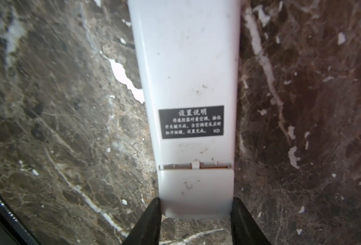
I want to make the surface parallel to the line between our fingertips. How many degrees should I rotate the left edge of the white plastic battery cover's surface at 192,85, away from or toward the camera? turn it away from the camera by 2°
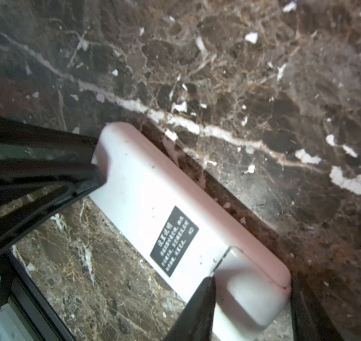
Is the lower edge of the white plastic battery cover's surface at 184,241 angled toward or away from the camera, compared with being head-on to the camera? away
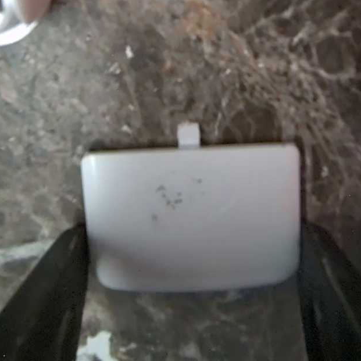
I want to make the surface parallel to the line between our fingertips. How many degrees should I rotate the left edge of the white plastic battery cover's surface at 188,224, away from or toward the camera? turn it toward the camera by 1°
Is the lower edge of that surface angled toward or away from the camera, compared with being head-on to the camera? away
